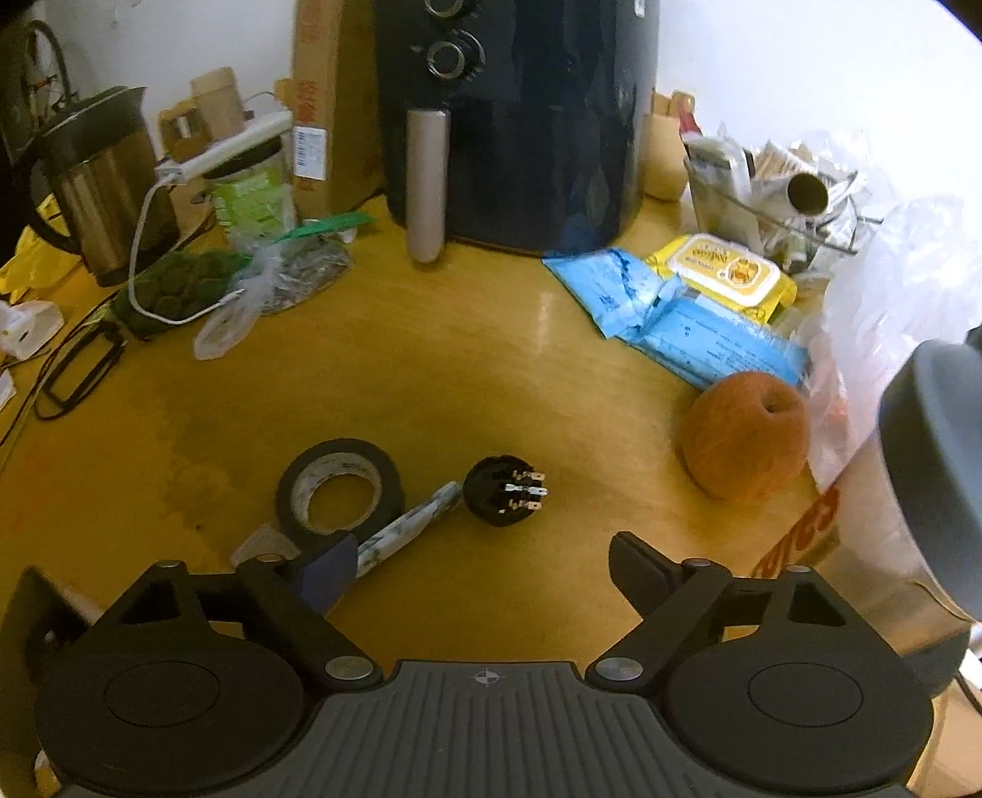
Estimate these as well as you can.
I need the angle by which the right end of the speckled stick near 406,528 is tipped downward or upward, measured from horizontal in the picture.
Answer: upward by 37 degrees
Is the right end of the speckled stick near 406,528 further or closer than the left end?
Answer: further
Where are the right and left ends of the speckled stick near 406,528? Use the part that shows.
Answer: 461,485 and 351,569
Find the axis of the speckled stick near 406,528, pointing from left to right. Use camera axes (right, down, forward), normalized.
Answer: [0.70, -0.48, 0.52]
